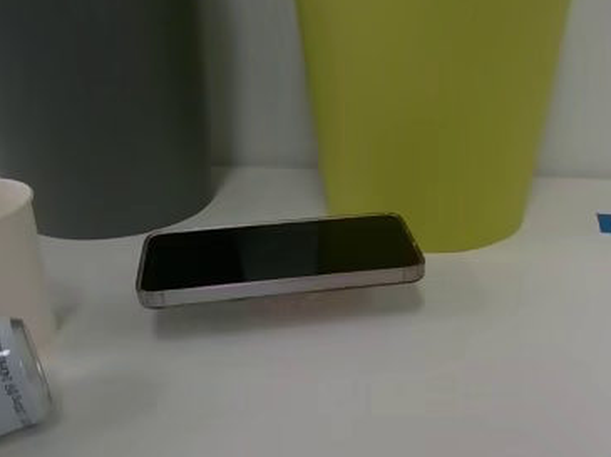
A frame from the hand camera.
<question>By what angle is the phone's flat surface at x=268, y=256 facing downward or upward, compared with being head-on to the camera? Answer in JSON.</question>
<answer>{"direction": "up", "degrees": 64}</answer>
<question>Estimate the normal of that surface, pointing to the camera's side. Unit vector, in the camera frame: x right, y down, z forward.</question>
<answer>[-0.07, -0.91, -0.41]</answer>
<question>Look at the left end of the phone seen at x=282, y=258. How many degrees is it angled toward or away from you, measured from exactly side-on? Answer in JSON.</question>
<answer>{"direction": "toward", "degrees": 2}</answer>
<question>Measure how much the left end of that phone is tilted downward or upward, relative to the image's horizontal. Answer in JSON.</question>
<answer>{"direction": "down", "degrees": 6}</answer>
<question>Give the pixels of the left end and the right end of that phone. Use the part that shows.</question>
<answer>x=134, y=274 and x=422, y=243</answer>
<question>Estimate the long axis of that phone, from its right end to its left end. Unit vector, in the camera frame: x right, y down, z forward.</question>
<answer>[-0.99, 0.11, -0.08]</answer>
